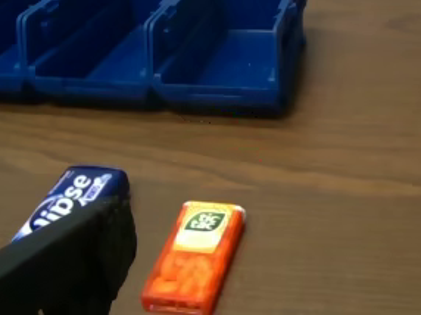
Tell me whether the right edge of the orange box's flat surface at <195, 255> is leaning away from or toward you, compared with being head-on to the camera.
Toward

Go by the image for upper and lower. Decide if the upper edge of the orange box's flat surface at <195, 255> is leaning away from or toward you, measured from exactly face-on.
Away

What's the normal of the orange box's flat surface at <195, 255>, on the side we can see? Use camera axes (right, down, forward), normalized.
[-0.17, -0.70, -0.69]

